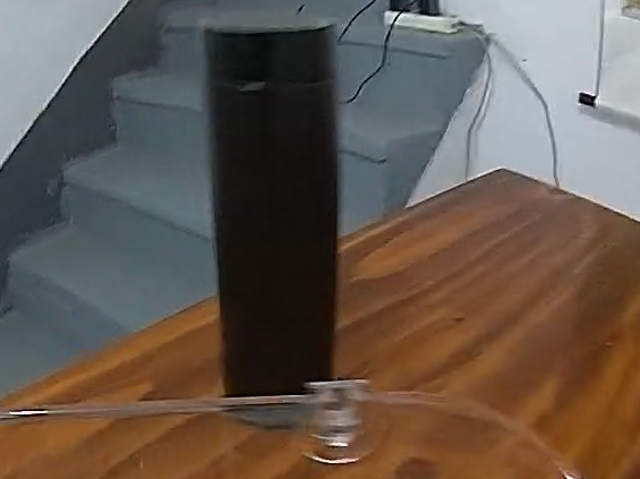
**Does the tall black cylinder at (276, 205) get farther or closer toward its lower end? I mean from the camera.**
farther

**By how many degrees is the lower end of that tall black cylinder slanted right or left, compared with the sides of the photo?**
0 degrees

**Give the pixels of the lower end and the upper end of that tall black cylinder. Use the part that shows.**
(271, 397) and (273, 15)

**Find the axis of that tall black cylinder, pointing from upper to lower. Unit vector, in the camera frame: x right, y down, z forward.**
[-0.05, 0.91, 0.41]

